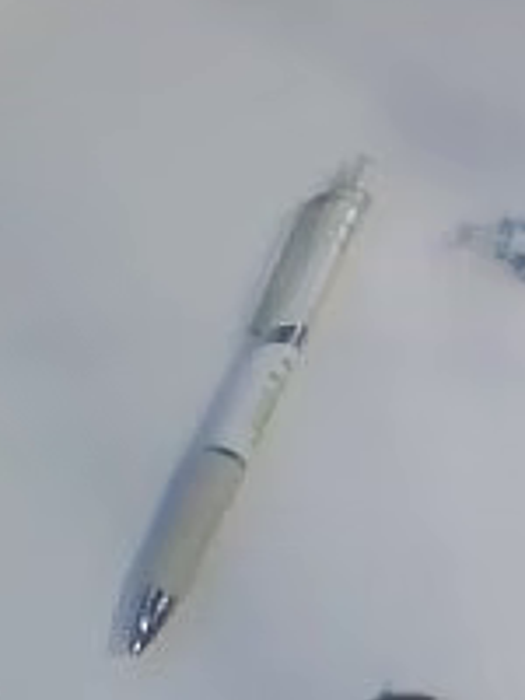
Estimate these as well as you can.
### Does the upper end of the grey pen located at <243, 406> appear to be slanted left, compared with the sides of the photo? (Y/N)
N

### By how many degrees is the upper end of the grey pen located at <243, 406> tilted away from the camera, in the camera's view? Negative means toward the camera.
21

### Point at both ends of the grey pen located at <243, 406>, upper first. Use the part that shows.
<357, 160> and <129, 652>

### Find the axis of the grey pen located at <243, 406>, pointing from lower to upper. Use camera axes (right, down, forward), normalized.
(0.39, -0.84, 0.39)

